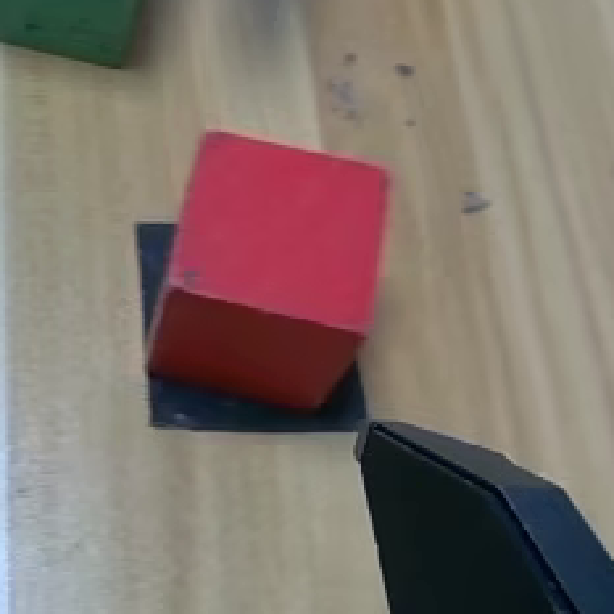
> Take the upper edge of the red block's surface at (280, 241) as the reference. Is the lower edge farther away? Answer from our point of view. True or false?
false
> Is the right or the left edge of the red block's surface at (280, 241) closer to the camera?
left
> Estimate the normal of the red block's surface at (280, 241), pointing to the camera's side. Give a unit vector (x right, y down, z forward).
x=0.24, y=-0.42, z=-0.88
